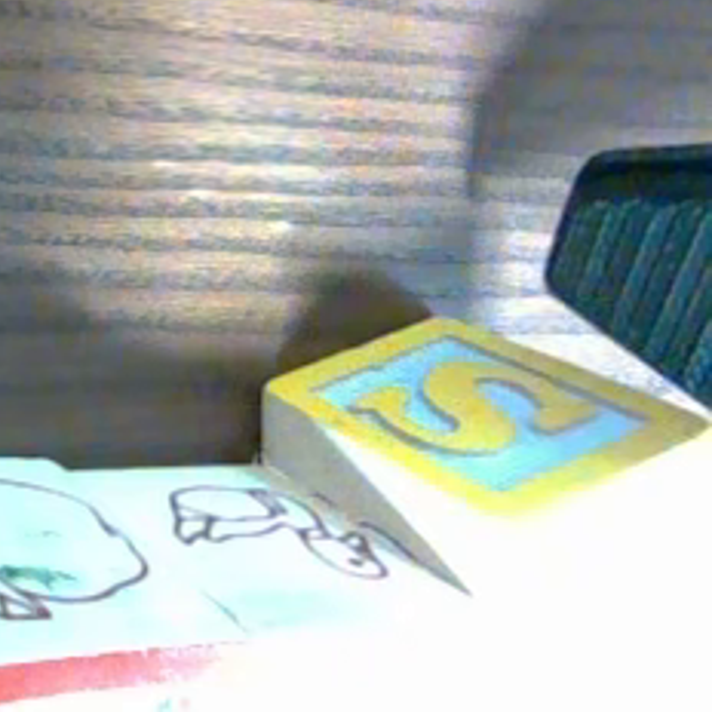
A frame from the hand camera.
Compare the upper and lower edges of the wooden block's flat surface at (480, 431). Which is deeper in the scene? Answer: Upper.
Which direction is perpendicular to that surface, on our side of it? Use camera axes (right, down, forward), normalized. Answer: [0.01, -0.87, -0.50]
